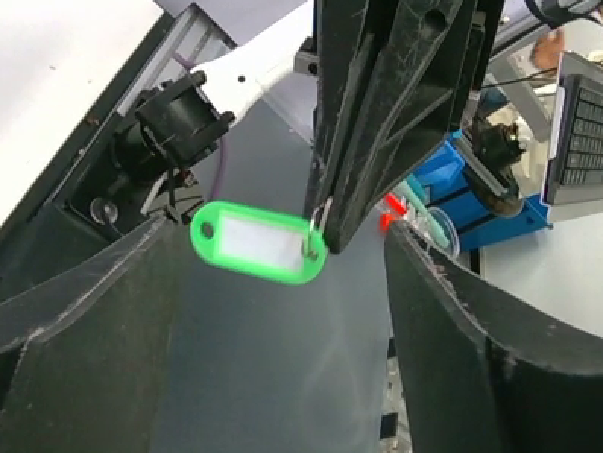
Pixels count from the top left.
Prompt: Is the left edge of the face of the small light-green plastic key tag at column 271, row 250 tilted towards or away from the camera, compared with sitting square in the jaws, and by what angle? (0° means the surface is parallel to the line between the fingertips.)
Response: 19° away.

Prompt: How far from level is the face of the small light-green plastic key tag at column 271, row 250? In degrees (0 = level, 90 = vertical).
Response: 73°.

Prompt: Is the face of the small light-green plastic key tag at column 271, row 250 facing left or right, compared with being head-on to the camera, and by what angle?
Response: 23° left.

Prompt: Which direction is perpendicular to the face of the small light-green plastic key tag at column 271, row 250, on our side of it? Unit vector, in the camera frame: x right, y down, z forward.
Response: [-0.34, 0.09, -0.94]

